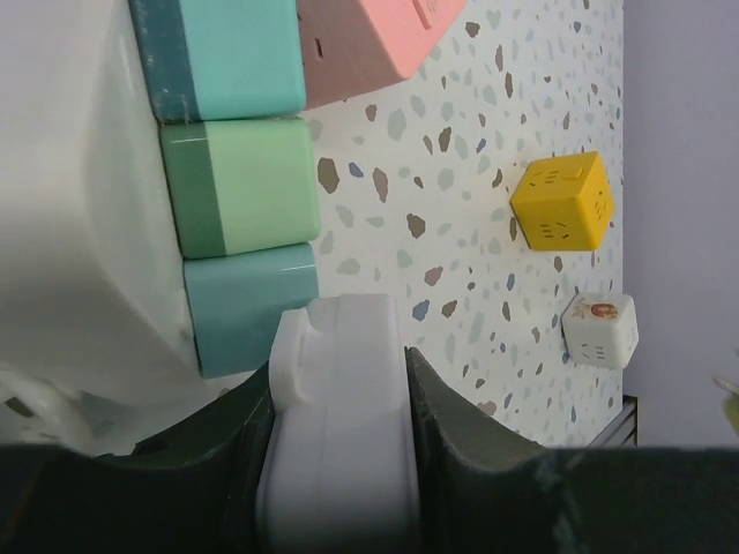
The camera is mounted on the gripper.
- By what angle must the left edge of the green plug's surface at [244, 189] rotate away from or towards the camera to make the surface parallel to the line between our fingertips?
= turn it away from the camera by 15 degrees
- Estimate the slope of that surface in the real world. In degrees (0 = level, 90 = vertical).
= 31 degrees
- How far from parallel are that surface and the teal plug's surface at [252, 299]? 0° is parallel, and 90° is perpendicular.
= 7 degrees
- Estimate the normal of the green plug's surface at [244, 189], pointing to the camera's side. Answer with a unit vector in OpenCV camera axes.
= [0.26, 0.30, -0.92]
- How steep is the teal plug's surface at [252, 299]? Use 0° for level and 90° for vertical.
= 27 degrees
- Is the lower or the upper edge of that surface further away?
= the lower edge
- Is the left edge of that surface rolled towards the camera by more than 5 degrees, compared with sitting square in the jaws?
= yep
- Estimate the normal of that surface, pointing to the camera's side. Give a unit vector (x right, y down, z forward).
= [0.30, 0.18, -0.94]
